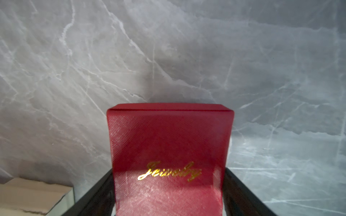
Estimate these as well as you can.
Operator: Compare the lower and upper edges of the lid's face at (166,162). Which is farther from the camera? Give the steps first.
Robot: Normal (right, down, forward): x=0.04, y=0.20, z=-0.98
Result: The lower edge
